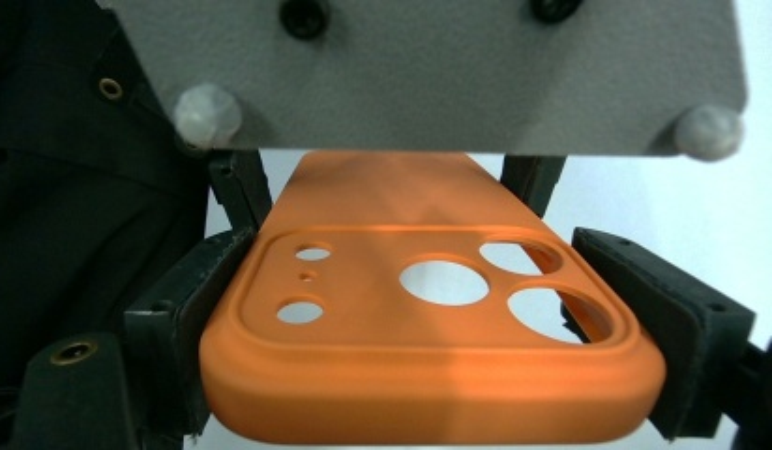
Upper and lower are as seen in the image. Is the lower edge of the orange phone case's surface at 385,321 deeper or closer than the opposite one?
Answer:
Closer
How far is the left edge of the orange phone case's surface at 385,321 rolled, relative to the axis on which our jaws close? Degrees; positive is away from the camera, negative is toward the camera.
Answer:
0
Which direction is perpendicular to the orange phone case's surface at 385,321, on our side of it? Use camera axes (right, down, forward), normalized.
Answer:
x=0.03, y=-0.86, z=-0.50
